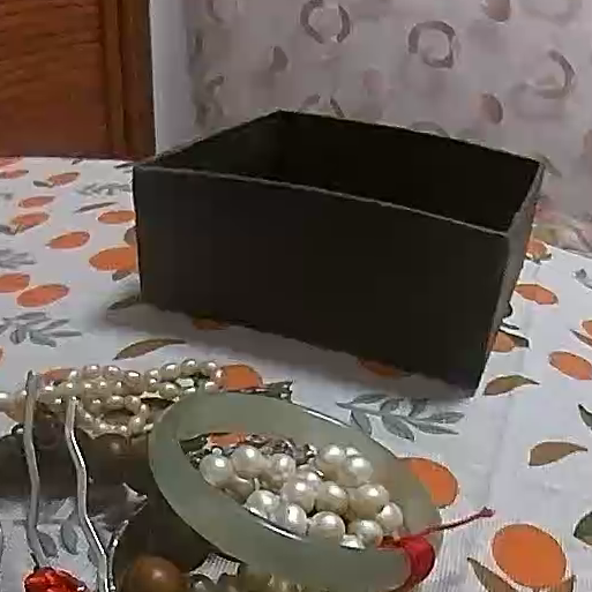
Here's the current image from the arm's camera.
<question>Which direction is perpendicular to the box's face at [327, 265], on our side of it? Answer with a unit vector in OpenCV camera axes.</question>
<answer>x=-0.38, y=0.41, z=-0.83</answer>
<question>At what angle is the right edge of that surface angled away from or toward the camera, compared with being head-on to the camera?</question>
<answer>22° toward the camera</answer>
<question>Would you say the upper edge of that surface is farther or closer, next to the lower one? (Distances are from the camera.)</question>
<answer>closer</answer>
